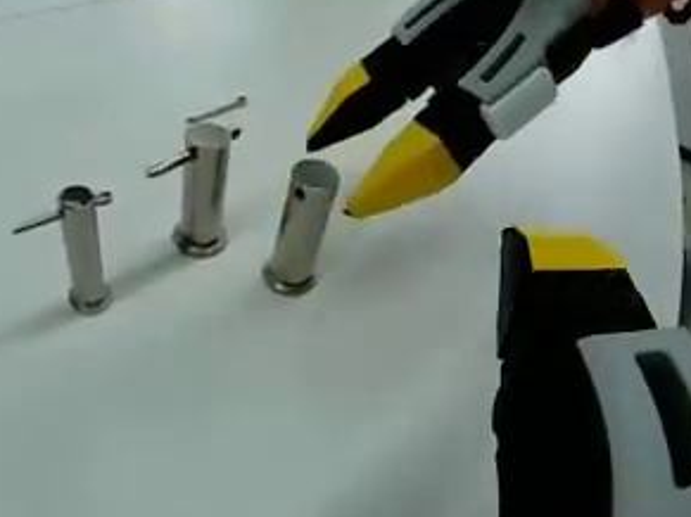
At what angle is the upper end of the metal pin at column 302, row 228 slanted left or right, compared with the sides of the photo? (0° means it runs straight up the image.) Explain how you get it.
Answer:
Ends: upper column 319, row 160; lower column 284, row 295
Result: 15 degrees right
